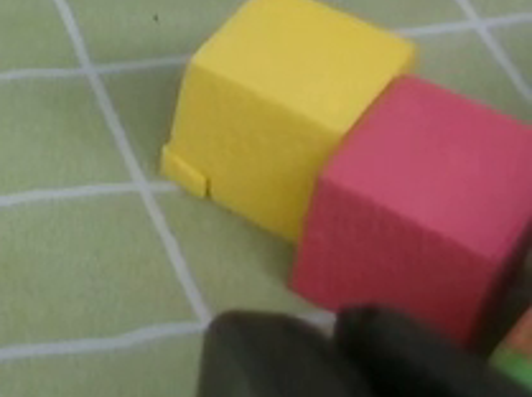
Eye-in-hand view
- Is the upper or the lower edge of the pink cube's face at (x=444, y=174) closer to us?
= Lower.
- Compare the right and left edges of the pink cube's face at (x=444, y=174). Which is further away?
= Right.
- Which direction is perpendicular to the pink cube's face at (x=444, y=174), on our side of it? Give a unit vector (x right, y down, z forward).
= [0.17, -0.65, -0.74]
